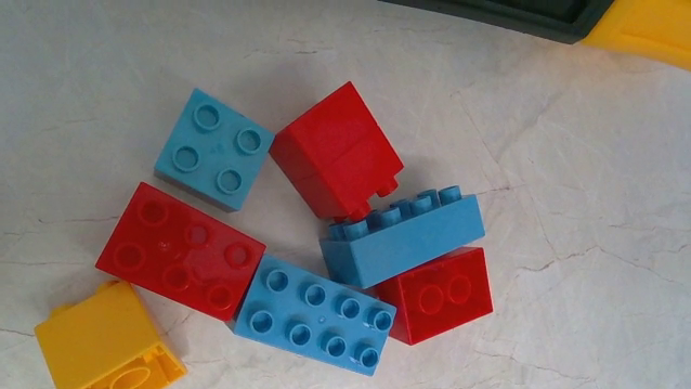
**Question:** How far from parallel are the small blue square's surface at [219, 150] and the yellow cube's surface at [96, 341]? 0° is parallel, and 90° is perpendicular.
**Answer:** 44°

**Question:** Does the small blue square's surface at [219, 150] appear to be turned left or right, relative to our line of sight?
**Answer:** Right

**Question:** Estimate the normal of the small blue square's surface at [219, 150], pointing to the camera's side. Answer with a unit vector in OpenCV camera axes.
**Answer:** x=0.43, y=-0.07, z=-0.90

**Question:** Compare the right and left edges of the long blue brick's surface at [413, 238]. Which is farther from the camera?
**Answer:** Right

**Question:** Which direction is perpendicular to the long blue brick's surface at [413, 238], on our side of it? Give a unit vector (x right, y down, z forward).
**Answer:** x=0.42, y=-0.08, z=-0.90

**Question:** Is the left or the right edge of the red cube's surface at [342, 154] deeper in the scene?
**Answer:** Right

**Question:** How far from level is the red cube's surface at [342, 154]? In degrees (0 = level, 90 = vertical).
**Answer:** 0°

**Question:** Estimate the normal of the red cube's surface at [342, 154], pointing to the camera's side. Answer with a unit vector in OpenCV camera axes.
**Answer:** x=0.43, y=-0.07, z=-0.90

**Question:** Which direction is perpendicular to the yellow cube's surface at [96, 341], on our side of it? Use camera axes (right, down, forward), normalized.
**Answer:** x=0.02, y=-0.67, z=-0.74

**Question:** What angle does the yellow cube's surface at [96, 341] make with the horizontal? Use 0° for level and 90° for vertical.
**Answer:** 43°

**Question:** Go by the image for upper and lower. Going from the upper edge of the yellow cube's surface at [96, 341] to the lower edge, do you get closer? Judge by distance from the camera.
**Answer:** Yes

